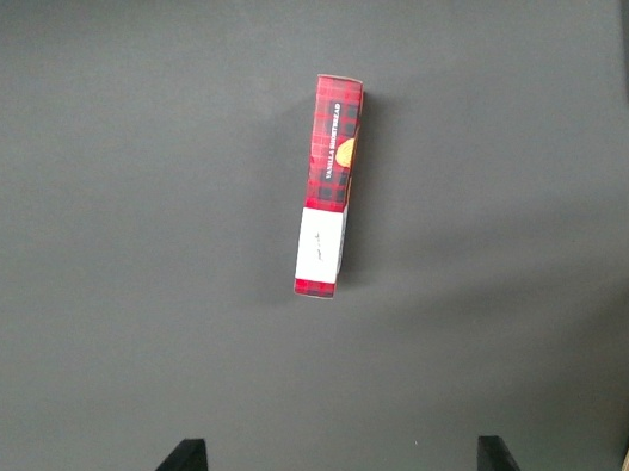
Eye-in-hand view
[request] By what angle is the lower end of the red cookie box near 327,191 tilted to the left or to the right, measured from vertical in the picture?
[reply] 8 deg left
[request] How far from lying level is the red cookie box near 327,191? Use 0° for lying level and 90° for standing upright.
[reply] 0 deg
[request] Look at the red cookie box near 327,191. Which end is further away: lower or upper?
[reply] lower
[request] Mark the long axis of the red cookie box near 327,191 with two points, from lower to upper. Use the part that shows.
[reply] 313,297 and 343,77
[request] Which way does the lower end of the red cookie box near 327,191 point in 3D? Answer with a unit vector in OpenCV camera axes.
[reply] [-0.13, 0.96, 0.23]
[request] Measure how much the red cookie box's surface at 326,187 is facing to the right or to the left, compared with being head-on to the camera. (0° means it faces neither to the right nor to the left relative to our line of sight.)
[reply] 3 deg left
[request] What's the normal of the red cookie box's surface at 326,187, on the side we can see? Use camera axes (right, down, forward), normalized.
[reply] [-0.08, 0.22, -0.97]
